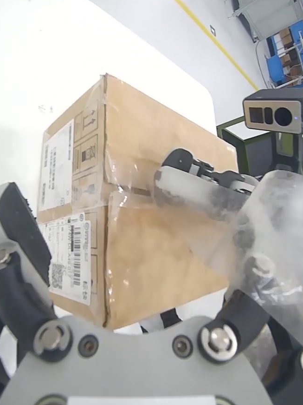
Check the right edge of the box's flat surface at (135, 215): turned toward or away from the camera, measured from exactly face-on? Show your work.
Normal (right, down, forward): x=0.74, y=-0.14, z=-0.65
Result: away
